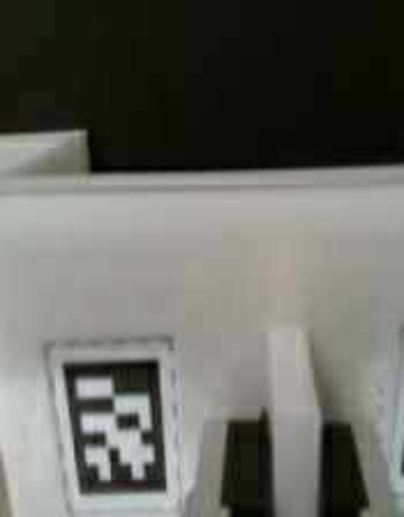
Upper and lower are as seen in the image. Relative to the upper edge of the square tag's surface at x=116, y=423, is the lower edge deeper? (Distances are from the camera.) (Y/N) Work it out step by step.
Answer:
Normal (right, down, forward): [-0.13, 0.35, -0.93]
Result: Y
